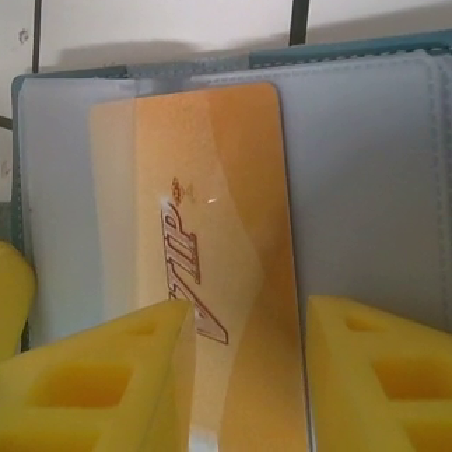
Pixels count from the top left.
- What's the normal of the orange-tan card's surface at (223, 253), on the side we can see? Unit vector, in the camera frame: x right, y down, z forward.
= x=-0.64, y=0.23, z=-0.74
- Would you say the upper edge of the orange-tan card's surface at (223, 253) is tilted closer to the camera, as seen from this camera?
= yes
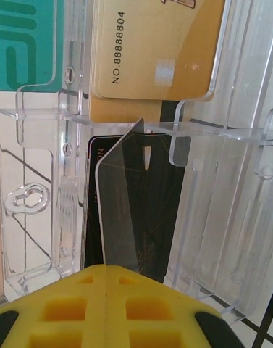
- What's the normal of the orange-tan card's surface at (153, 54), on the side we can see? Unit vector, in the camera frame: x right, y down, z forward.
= x=0.43, y=0.35, z=-0.83
